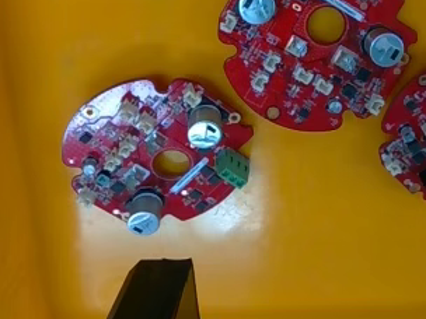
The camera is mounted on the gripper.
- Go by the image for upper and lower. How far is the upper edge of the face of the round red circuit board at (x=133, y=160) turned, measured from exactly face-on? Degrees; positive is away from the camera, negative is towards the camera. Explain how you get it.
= Normal (right, down, forward): (-0.01, 0.62, -0.78)
Result: -39
